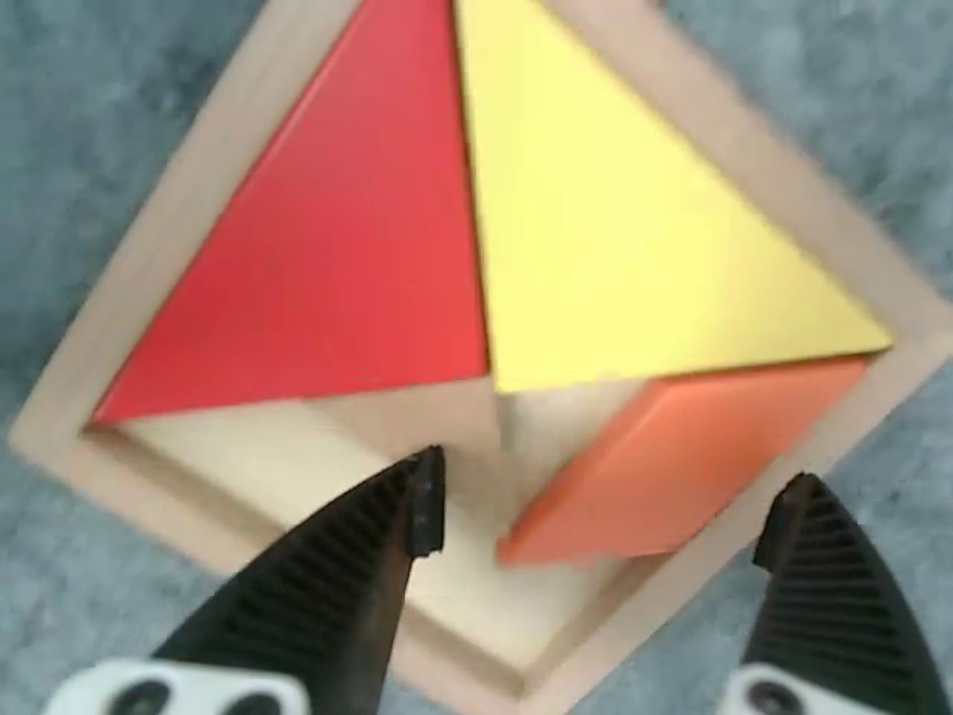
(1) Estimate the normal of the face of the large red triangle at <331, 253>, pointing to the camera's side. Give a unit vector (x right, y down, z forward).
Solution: [0.00, 0.38, -0.92]
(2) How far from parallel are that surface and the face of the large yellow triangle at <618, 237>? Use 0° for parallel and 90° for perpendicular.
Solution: 2 degrees.
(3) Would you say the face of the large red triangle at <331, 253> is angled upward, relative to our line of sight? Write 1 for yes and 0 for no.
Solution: 0
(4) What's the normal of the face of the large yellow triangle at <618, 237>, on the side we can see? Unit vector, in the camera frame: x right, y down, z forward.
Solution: [0.03, 0.37, -0.93]
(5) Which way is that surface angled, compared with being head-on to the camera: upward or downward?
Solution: Down.
